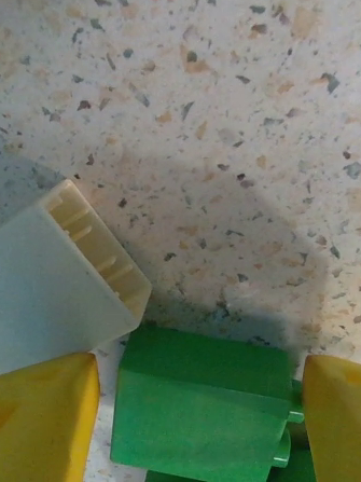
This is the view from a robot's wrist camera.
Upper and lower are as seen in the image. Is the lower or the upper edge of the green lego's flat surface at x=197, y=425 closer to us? Upper.
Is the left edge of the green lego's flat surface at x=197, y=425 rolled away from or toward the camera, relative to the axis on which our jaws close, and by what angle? 4 deg away.
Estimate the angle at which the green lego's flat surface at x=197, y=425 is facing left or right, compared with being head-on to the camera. 7 deg left.
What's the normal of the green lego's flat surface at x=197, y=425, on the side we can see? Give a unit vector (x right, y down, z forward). x=-0.11, y=0.40, z=-0.91
